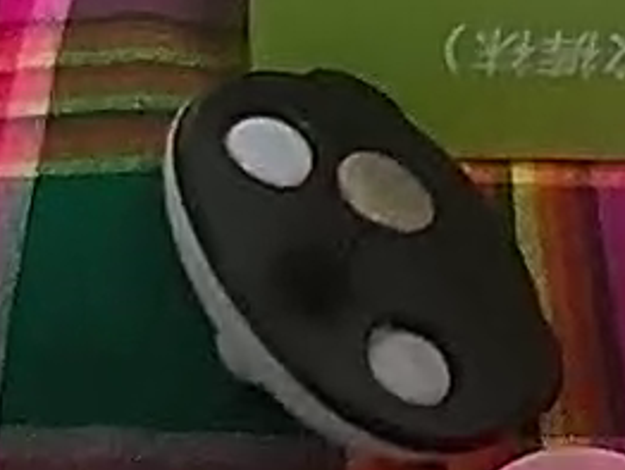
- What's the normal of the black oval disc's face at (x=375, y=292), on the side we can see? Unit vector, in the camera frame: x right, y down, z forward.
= x=0.31, y=-0.55, z=-0.77
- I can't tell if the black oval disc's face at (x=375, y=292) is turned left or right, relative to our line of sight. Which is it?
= right
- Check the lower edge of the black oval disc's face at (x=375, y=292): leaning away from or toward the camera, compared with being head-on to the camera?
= toward
